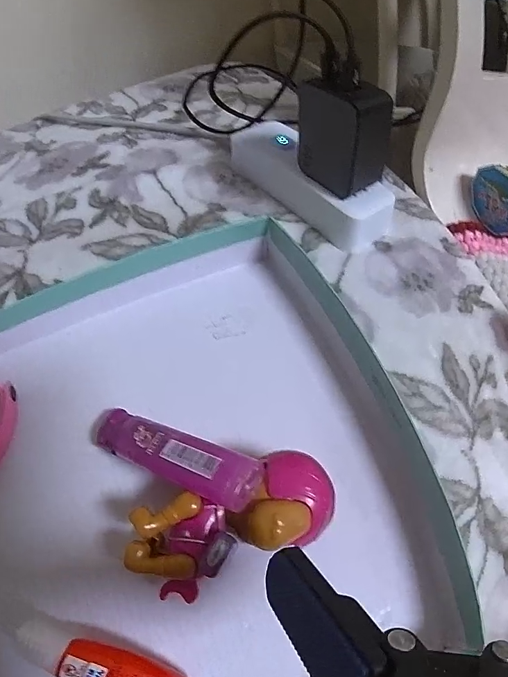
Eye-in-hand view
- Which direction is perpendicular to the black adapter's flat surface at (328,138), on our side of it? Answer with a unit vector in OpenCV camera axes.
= [-0.76, 0.53, -0.39]
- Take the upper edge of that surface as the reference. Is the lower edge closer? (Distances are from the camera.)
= no
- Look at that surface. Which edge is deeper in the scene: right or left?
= left
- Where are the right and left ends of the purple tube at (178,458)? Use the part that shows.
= (257,494) and (99,423)
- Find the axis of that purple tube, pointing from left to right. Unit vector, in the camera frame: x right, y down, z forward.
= [0.82, 0.12, -0.56]
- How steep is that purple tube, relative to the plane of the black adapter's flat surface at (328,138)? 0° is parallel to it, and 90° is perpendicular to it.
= 20 degrees
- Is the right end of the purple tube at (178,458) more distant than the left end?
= no
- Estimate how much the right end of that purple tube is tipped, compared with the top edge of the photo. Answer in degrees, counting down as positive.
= 24
